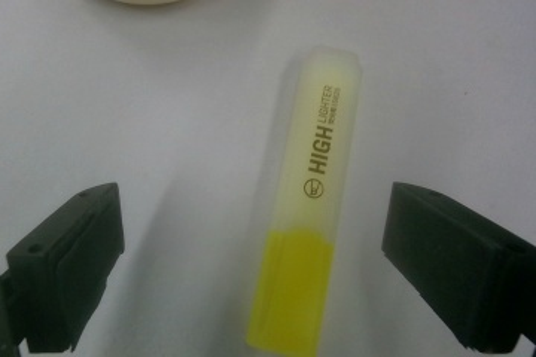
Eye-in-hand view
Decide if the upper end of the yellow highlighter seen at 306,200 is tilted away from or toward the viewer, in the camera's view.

Away

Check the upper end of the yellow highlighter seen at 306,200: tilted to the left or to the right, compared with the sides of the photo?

Right

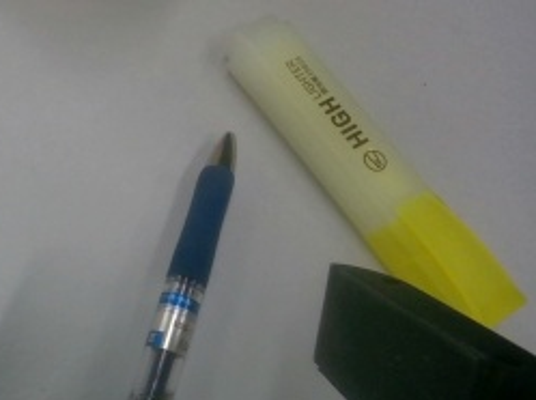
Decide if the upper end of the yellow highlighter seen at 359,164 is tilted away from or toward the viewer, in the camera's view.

Away

